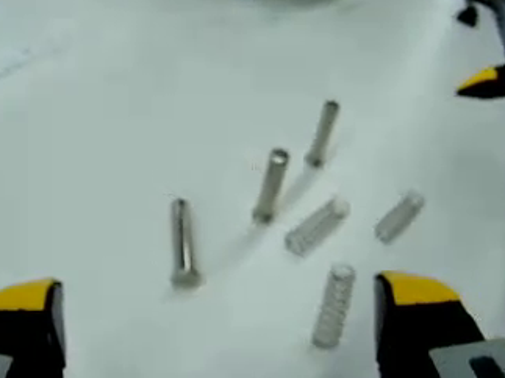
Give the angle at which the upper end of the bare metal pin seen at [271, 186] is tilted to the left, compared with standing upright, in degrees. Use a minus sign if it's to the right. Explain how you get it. Ends: upper [281, 149]; lower [260, 223]
Axis, lower to upper (right, down, forward): [0.15, -0.65, -0.74]
Up: [0.14, -0.65, -0.75]
Result: 0
